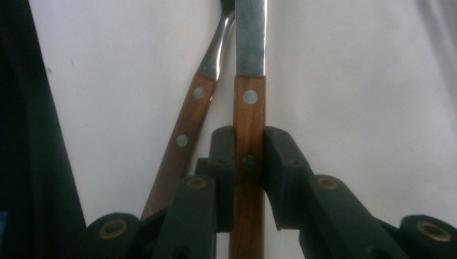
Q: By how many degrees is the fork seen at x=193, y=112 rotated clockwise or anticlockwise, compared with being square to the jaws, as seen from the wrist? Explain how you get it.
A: Ends: upper x=235, y=1; lower x=152, y=221
Axis, lower to upper (right, down, forward): [0.33, -0.94, 0.12]
Fingers: [-0.01, -0.31, 0.95]
Result: Clockwise by 21°.
